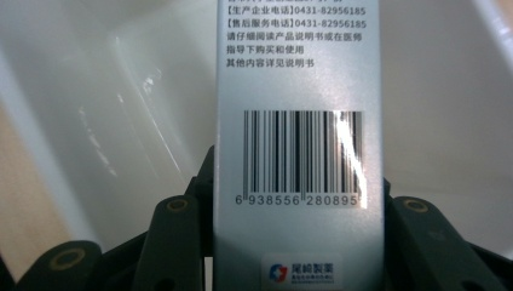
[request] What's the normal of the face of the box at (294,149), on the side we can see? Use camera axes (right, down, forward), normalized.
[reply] [0.00, -0.05, -1.00]
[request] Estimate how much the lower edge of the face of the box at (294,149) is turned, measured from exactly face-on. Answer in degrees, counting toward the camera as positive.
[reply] 2
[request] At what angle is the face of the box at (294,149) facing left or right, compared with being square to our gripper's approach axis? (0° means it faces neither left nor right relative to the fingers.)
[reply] left by 1 degree
